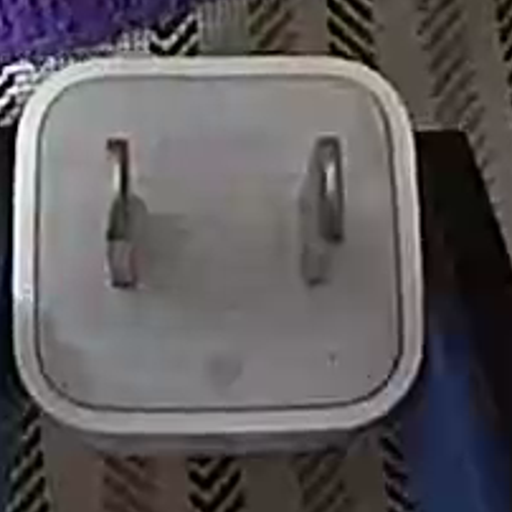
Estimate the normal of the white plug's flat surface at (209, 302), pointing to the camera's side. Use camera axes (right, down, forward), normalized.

[0.09, -0.09, -0.99]

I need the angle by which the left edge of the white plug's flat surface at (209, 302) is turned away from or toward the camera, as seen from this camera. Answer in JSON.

{"direction": "toward", "degrees": 3}

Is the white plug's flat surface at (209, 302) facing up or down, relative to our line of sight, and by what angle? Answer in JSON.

{"direction": "up", "degrees": 3}

